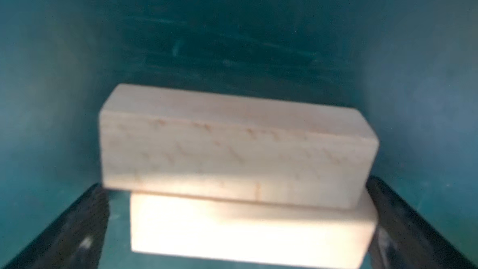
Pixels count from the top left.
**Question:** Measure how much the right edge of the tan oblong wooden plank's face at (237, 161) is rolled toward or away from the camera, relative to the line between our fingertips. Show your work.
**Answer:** Normal (right, down, forward): (0.03, 0.58, -0.82)
Line between the fingertips: (1.00, -0.01, 0.05)
Result: 1 degree toward

